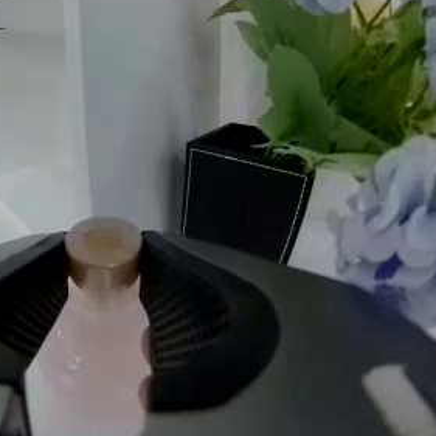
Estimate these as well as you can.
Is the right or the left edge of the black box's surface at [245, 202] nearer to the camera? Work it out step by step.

Normal (right, down, forward): (-0.42, 0.46, -0.78)
Result: Right.

